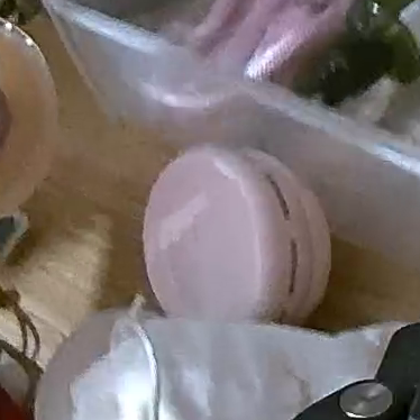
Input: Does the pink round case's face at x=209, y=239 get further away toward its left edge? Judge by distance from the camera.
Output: Yes.
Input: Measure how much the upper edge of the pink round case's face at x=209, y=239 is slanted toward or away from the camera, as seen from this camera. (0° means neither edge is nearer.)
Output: Toward the camera by 3°.
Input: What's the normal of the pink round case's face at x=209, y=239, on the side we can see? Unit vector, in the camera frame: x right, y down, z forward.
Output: [-0.71, 0.00, -0.71]
